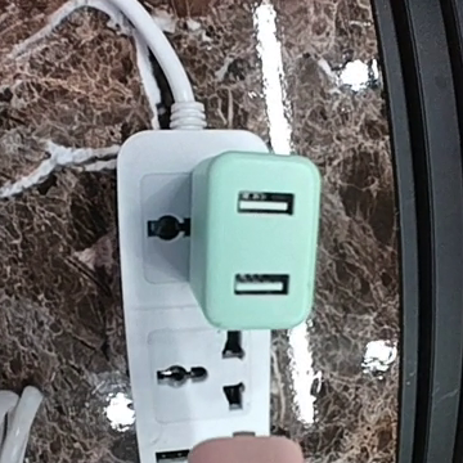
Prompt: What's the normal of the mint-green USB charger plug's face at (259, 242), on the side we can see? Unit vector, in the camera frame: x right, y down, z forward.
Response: x=0.16, y=0.08, z=-0.98

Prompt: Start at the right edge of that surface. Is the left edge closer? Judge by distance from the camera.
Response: yes

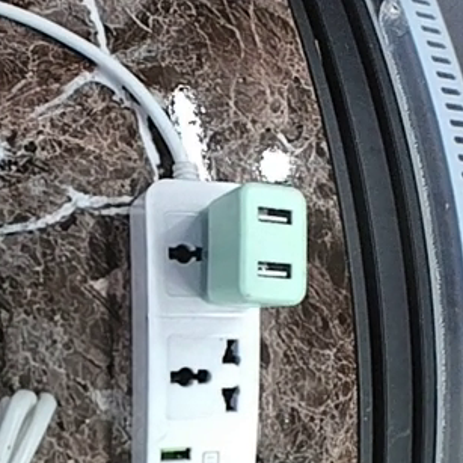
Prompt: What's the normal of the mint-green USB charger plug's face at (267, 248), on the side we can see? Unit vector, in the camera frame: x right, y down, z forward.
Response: x=0.36, y=-0.15, z=-0.92

